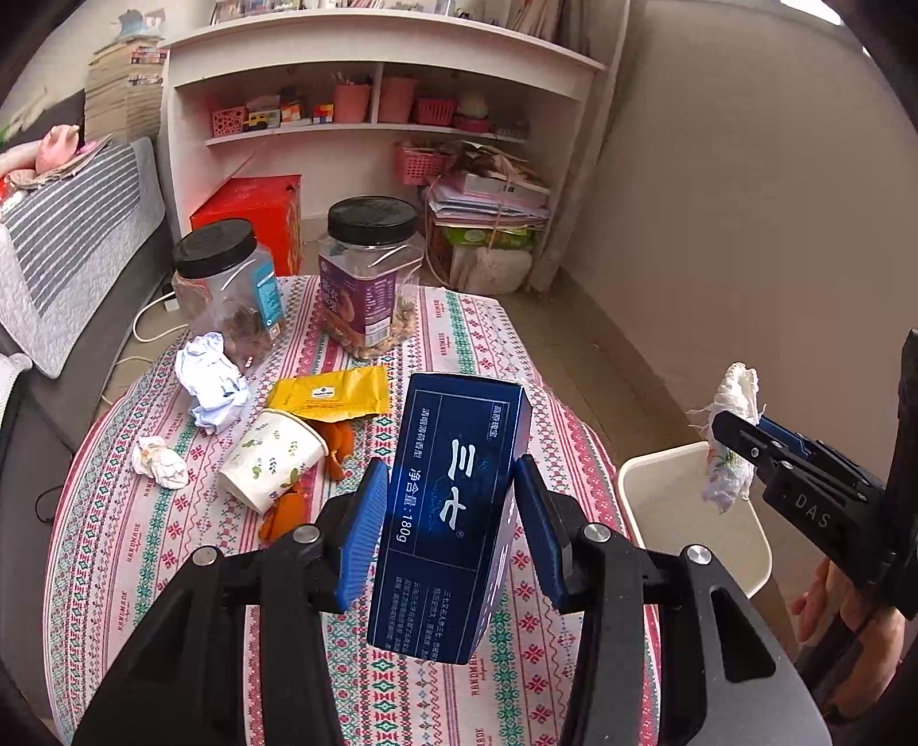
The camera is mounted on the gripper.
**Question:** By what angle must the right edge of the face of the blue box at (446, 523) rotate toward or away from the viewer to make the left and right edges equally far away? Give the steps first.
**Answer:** Normal (right, down, forward): x=-0.12, y=-0.25, z=-0.96
Result: turn it away from the viewer by 9°

